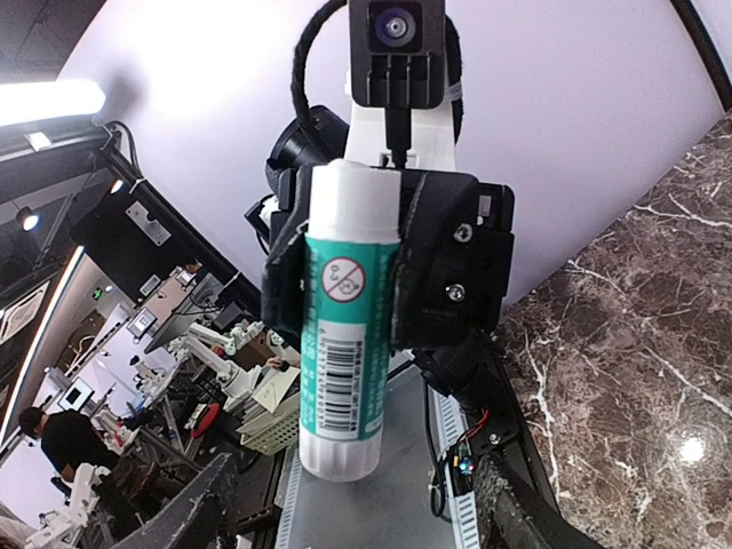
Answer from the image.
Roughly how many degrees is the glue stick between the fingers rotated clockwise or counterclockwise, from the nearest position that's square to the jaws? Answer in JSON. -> {"direction": "clockwise", "degrees": 4}
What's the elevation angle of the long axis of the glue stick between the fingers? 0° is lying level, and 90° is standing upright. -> 43 degrees
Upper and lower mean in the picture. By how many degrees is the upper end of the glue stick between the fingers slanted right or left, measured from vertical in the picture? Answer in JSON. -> {"direction": "right", "degrees": 3}
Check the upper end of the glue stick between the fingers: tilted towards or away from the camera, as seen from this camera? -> towards
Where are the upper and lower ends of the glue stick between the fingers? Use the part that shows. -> (355, 161) and (337, 481)
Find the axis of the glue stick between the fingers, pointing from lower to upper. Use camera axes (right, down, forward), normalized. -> [0.07, -0.98, -0.20]
